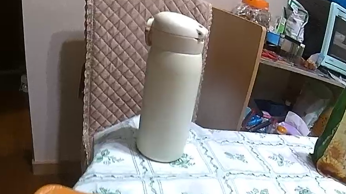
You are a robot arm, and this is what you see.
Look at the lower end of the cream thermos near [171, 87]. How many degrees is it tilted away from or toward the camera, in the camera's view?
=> 21° away
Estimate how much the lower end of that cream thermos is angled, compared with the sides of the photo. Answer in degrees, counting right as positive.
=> -8
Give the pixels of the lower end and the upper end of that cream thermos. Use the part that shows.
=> [159, 162] and [179, 12]
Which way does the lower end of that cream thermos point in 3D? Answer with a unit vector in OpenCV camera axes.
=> [-0.16, 0.92, 0.37]
